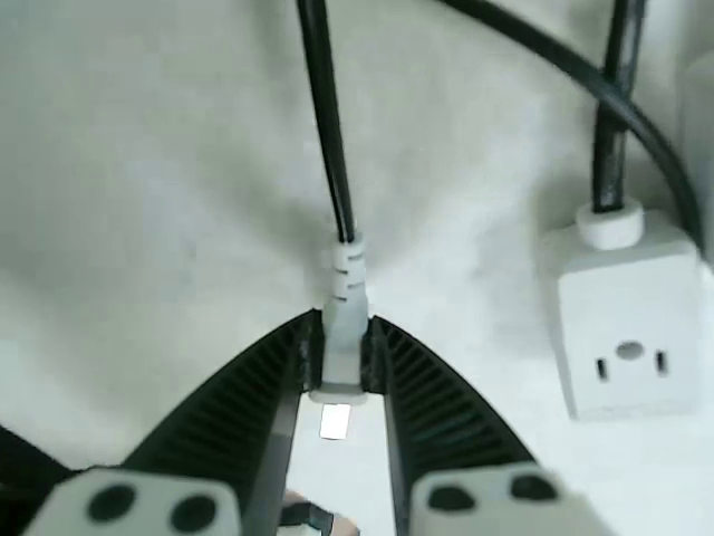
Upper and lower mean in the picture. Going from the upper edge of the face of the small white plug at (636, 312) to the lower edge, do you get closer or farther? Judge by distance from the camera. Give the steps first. Normal (right, down, forward): (-0.16, 0.51, -0.84)
Result: Farther
